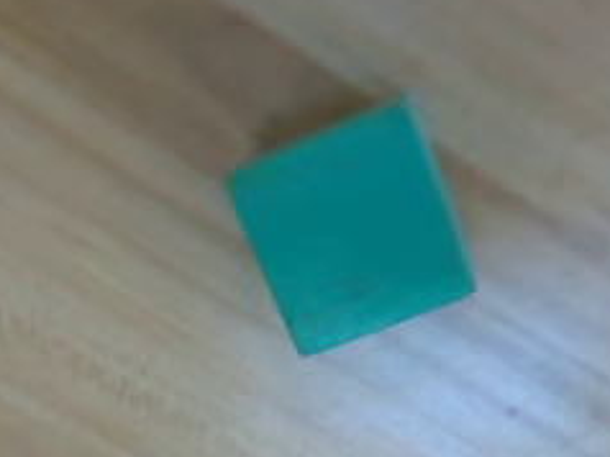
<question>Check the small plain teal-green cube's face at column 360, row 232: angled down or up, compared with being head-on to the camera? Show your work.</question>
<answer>Normal (right, down, forward): (-0.12, 0.17, -0.98)
Result: Down</answer>
